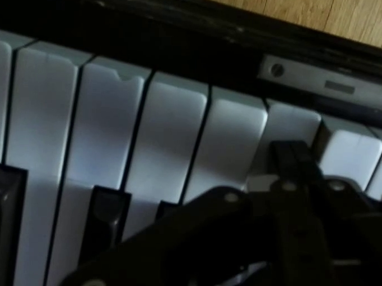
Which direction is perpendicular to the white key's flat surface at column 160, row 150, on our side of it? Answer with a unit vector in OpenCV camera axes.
[-0.03, 0.39, -0.92]
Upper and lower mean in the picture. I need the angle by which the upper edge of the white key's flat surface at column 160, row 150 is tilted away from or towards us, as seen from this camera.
towards us by 24°
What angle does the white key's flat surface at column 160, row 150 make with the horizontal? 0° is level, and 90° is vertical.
0°
